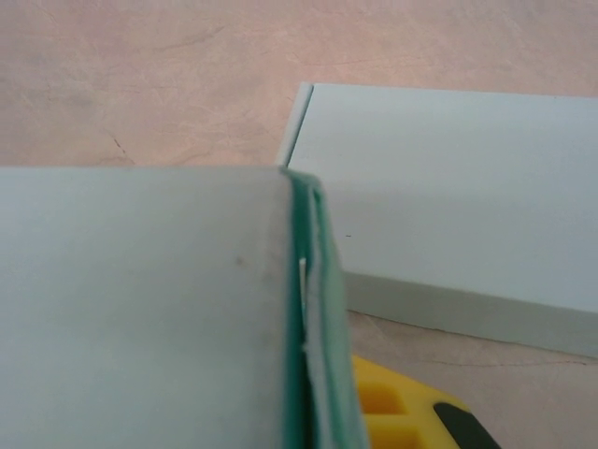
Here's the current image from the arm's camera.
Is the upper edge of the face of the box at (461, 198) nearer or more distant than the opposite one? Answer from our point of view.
more distant
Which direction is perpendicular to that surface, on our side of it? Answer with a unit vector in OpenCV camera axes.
[-0.13, -0.52, -0.84]
